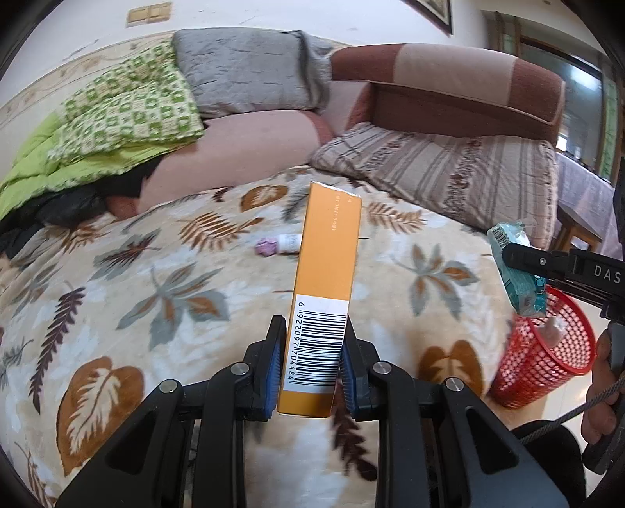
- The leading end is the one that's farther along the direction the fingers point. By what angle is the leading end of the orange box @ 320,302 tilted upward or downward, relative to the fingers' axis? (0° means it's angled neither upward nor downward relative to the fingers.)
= Up by 70°
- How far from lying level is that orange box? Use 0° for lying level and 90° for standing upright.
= 48°
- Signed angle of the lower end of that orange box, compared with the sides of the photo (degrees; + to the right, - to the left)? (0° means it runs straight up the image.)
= -9
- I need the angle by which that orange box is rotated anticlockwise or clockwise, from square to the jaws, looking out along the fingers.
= Clockwise by 9°
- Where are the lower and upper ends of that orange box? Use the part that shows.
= 300,417 and 338,184
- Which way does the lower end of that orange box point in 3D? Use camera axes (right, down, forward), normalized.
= [-0.16, 0.98, -0.11]
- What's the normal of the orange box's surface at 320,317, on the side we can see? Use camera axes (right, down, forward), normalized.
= [0.15, -0.09, -0.99]
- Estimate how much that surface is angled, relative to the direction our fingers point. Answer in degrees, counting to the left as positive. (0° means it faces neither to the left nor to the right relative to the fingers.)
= -8
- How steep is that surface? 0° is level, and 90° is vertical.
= 50°
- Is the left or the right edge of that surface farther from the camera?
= Right
